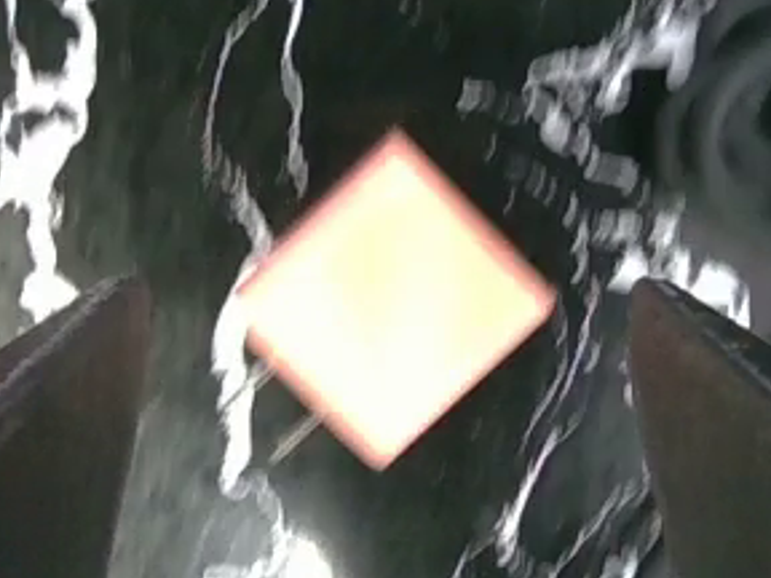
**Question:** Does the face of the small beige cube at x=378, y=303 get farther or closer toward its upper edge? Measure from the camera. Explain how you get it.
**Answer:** Normal (right, down, forward): (-0.01, 0.23, -0.97)
Result: closer

